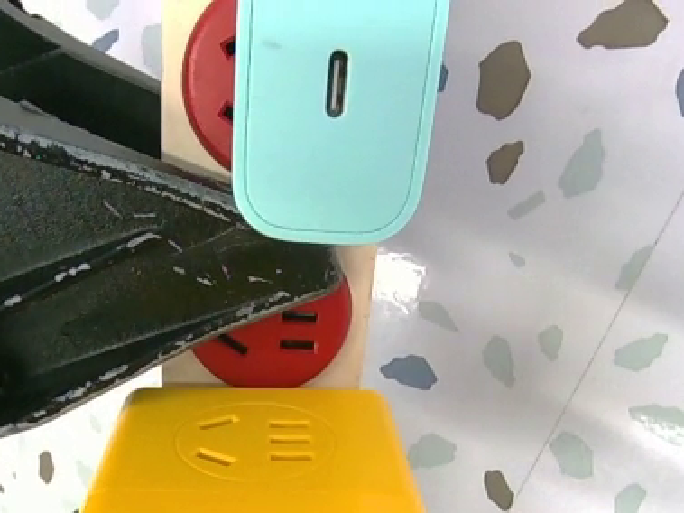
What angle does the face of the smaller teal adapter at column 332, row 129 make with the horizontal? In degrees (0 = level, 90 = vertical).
36 degrees
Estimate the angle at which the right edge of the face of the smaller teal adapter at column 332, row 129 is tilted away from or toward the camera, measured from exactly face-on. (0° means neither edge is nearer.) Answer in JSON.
{"direction": "away", "degrees": 6}
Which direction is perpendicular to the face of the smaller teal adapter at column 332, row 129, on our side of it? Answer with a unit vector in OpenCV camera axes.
[0.12, 0.18, -0.98]
